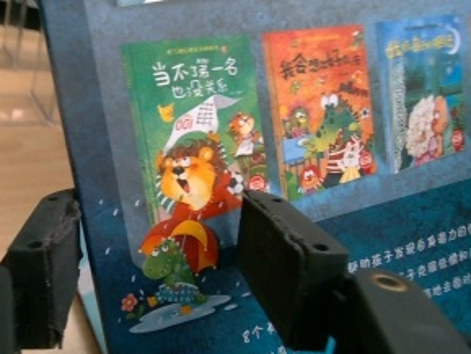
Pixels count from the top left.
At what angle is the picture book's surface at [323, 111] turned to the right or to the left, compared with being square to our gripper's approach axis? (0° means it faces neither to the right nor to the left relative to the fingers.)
14° to the right

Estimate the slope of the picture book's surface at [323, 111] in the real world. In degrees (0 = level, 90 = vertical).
48°

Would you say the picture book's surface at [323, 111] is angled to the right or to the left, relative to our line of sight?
to the right

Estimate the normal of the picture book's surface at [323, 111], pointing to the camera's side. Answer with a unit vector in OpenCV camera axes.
(0.51, -0.02, -0.86)

